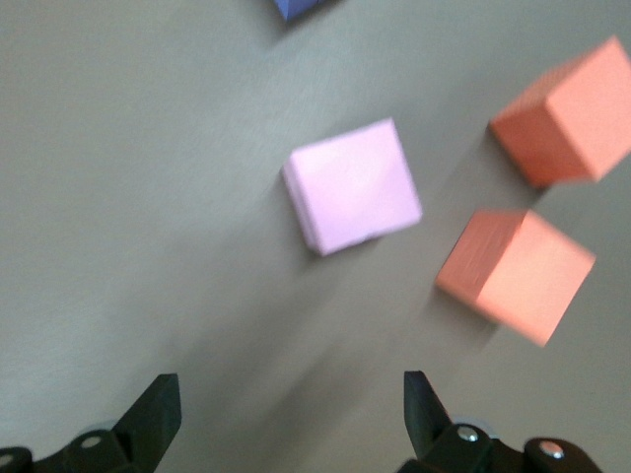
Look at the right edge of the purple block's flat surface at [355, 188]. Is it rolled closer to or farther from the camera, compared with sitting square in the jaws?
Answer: farther
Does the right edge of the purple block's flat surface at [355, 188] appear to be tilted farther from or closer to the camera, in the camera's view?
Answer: farther
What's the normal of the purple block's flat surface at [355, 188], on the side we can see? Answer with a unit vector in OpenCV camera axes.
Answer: x=0.16, y=0.07, z=-0.99
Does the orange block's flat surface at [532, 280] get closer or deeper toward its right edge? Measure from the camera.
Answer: deeper
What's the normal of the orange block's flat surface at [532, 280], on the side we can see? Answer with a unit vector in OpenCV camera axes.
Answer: x=0.14, y=0.09, z=-0.99
